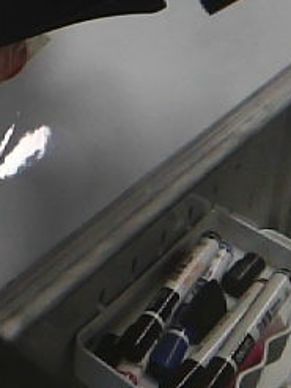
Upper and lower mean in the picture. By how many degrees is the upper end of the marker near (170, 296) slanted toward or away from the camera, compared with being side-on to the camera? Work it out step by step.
Ends: upper (215, 234); lower (125, 358)
Axis, lower to upper (right, down, forward): (0.42, -0.48, 0.77)
Result: away from the camera by 47°

